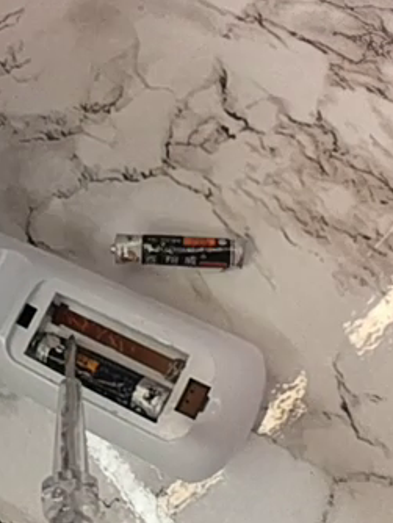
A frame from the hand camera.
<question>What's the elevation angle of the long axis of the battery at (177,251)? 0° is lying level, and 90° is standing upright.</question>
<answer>20°</answer>
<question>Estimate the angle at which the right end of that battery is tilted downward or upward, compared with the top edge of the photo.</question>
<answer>Downward by 3°</answer>
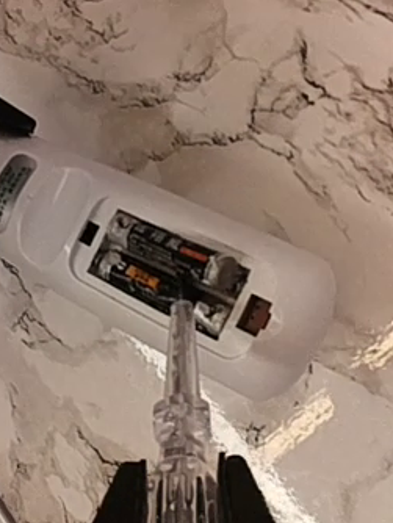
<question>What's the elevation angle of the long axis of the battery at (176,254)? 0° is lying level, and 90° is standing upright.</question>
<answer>6°</answer>
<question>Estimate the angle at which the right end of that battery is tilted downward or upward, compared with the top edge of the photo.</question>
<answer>Downward by 23°</answer>
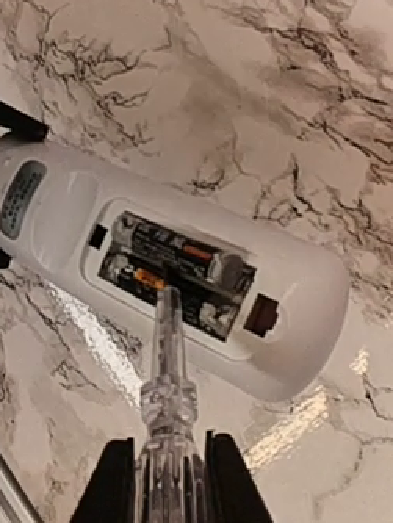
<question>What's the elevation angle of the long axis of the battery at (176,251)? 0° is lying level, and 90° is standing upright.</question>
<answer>2°</answer>
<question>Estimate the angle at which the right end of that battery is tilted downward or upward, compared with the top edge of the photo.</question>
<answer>Downward by 23°</answer>
